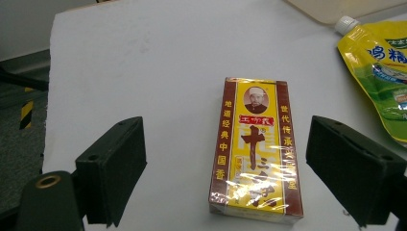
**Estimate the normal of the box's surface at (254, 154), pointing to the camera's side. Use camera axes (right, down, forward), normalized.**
x=-0.04, y=-0.62, z=-0.79

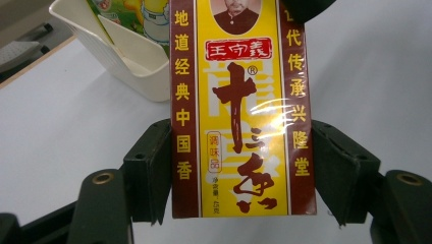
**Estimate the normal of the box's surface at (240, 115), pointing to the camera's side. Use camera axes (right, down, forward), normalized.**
x=-0.07, y=-0.07, z=-1.00

